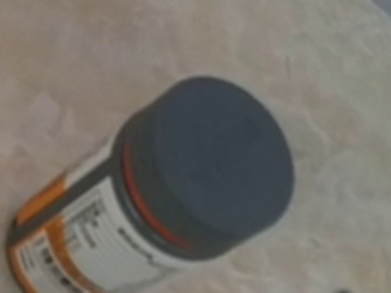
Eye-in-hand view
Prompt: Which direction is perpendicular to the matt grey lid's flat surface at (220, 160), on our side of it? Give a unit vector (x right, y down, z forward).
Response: x=0.53, y=-0.37, z=-0.77

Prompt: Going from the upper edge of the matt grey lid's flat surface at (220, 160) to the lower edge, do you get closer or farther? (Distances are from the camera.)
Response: Closer.

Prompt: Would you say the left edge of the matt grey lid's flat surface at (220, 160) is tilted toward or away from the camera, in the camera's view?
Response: Toward.

